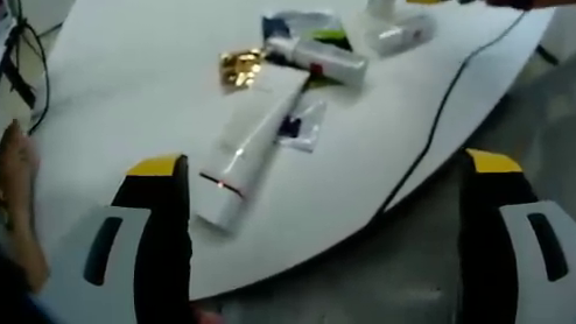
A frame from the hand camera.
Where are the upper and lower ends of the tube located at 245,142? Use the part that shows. 289,63 and 204,220
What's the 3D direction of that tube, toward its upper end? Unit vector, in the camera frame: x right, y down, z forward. x=0.33, y=-0.84, z=0.42
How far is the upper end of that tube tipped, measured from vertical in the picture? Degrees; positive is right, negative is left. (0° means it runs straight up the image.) 28
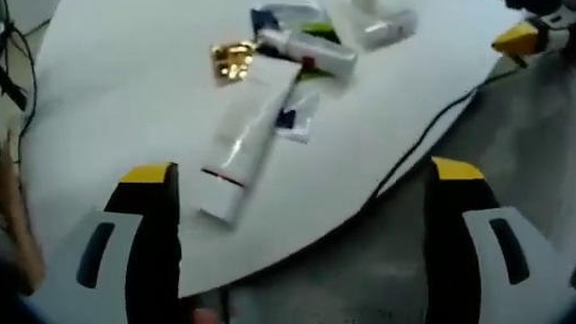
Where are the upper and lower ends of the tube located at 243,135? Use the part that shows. 277,55 and 211,215
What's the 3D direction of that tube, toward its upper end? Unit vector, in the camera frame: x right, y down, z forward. x=0.24, y=-0.89, z=0.39
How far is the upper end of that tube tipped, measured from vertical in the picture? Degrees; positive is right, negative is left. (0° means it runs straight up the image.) 22
